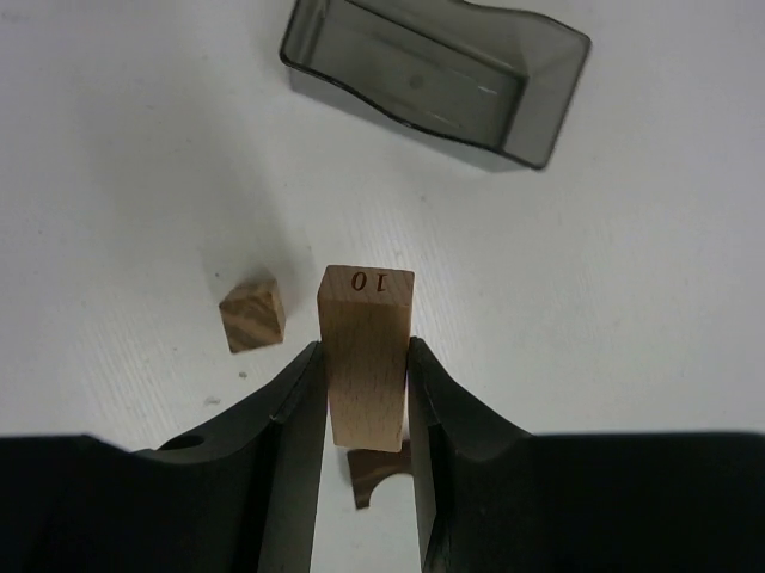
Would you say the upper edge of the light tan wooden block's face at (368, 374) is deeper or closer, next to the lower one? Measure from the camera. closer
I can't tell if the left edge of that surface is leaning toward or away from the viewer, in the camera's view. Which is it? away
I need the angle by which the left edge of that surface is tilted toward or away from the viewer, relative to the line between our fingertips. away by 5°
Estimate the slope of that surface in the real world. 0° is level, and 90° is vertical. 31°
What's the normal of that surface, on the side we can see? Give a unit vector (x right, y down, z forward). x=-0.10, y=0.59, z=-0.80
